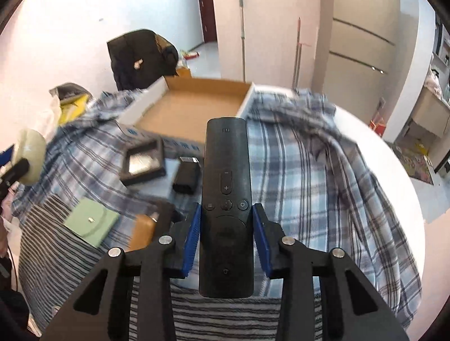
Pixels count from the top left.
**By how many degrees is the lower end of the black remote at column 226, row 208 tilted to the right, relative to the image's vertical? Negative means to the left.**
0

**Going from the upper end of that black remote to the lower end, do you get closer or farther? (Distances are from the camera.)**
Closer

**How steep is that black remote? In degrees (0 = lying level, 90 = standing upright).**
8 deg

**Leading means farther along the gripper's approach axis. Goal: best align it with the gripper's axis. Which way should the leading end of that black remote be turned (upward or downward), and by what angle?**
Turn it 44 deg down

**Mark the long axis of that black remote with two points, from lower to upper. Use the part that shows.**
column 225, row 298 and column 226, row 117

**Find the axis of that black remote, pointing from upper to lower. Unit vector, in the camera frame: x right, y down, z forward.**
x=-0.01, y=0.88, z=-0.48

